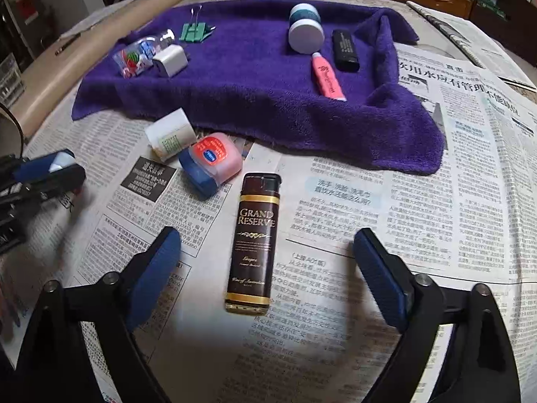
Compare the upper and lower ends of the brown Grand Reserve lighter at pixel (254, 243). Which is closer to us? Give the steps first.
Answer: Ends: upper (263, 171); lower (246, 314)
Axis, lower to upper (right, down, forward): x=0.09, y=-0.91, z=0.41
Result: Lower
